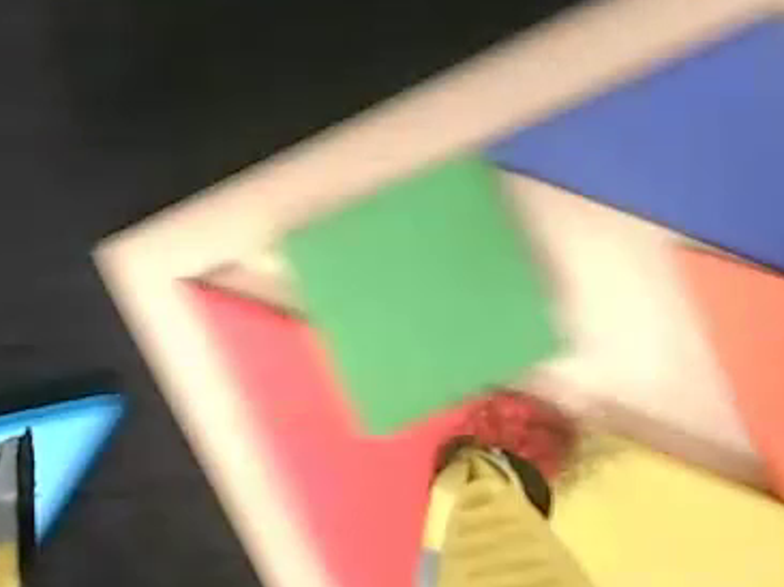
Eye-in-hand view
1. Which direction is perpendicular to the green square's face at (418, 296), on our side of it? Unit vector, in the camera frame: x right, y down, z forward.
[0.19, 0.12, -0.97]
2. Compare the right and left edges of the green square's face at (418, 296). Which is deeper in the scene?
right
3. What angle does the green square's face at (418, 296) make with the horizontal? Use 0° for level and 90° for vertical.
3 degrees
